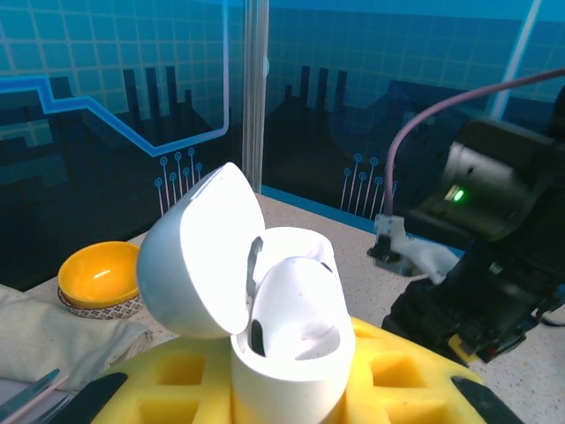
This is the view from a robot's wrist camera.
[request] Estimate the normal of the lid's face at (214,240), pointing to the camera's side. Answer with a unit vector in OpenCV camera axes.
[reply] [0.90, -0.42, -0.16]
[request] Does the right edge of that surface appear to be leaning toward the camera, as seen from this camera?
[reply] No
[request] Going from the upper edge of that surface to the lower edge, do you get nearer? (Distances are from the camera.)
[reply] Yes
